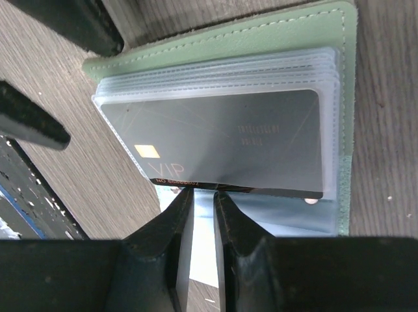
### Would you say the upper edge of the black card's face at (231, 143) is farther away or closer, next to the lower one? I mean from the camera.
Closer.

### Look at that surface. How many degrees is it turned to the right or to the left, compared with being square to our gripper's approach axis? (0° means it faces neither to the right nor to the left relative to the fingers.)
20° to the left.

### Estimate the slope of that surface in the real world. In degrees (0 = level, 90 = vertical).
12°.

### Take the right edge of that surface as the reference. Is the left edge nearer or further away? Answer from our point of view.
Further away.

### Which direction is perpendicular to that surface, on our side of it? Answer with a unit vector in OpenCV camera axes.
[-0.33, 0.70, -0.63]

